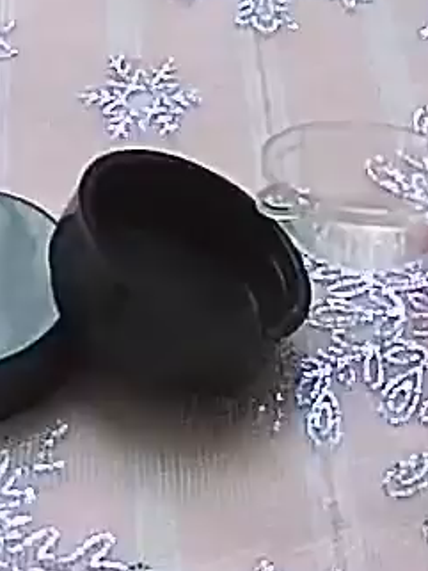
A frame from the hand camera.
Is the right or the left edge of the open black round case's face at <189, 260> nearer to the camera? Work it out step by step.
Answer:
Normal (right, down, forward): x=0.49, y=-0.55, z=-0.68
Result: the left edge
